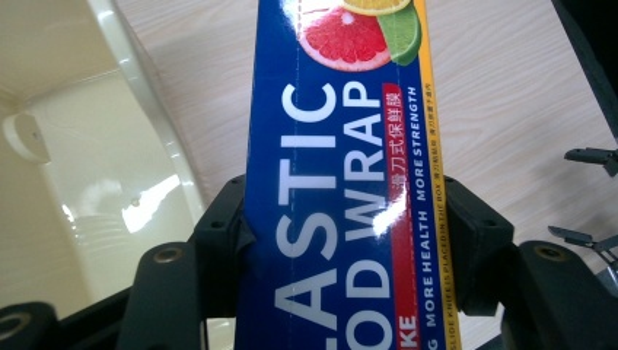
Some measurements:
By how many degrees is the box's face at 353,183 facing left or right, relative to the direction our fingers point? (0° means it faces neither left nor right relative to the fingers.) right by 1 deg
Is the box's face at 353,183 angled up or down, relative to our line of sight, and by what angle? up by 14 deg
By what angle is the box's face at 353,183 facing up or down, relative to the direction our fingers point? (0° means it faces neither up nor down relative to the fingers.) up by 33 deg
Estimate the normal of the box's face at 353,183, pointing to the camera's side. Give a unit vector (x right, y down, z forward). [0.02, -0.26, -0.97]
